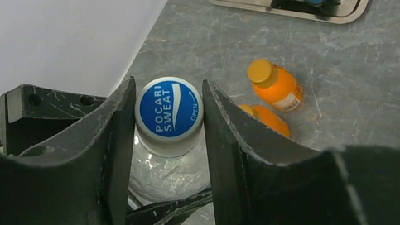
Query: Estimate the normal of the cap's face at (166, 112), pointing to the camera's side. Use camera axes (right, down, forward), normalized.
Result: [0.03, -0.26, -0.96]
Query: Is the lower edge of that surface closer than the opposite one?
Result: yes
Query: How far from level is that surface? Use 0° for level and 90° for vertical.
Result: 34 deg
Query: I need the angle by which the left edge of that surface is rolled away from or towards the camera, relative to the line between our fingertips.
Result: 2 deg away
